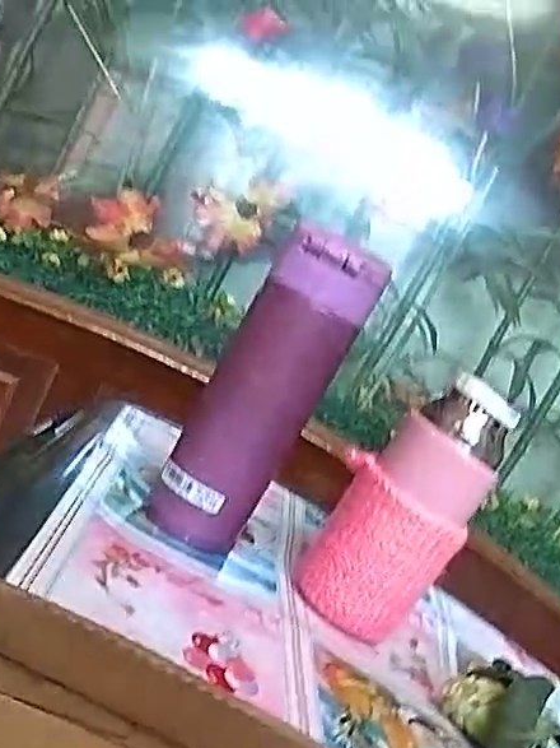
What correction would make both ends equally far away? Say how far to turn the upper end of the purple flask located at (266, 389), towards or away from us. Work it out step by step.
Ends: upper (348, 239); lower (182, 541)
Axis, lower to upper (right, down, forward): x=0.48, y=-0.87, z=-0.08
Result: Turn it 6° away from us
